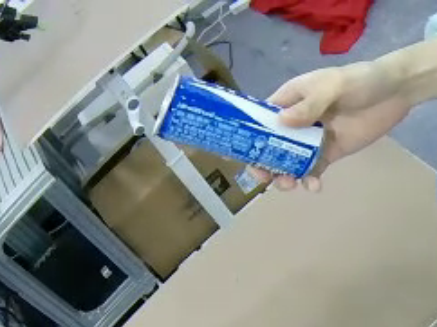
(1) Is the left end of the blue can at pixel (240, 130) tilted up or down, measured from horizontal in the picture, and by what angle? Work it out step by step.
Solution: Ends: left (164, 102); right (316, 161)
Result: Up by 21 degrees
